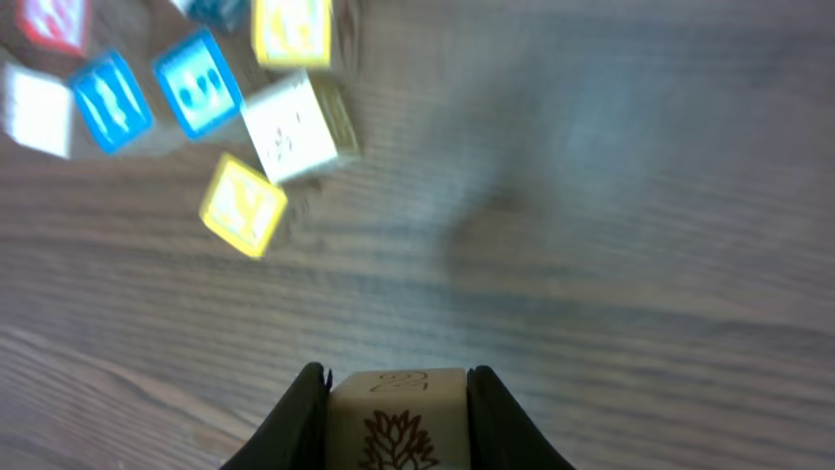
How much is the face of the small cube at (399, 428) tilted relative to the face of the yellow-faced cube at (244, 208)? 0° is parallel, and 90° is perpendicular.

19 deg

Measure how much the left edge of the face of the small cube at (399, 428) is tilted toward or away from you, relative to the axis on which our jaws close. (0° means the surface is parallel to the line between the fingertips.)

away from me by 4 deg

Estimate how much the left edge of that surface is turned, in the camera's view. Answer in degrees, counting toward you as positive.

-6

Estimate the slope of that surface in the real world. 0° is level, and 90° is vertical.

17 deg

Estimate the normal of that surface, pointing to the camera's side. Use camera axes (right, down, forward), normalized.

x=-0.06, y=-0.09, z=-0.99

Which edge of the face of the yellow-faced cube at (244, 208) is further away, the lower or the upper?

the lower edge

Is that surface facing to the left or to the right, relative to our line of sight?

to the left

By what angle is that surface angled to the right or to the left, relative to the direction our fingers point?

to the left by 13 deg

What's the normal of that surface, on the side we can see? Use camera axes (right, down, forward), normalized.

x=-0.22, y=0.18, z=-0.96

